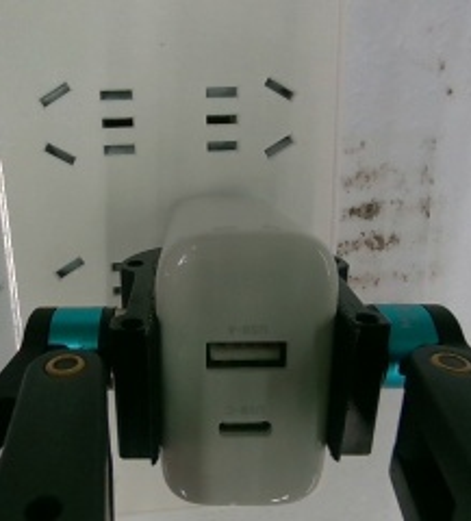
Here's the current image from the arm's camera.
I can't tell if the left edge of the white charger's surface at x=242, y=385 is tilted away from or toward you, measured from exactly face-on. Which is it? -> toward me
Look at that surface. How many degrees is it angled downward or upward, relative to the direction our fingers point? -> upward by 4°
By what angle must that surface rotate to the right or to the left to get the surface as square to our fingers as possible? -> turn it to the left by 1°
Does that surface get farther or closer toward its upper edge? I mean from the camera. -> closer
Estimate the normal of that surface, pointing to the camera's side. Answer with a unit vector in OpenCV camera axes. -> [0.14, 0.24, -0.96]
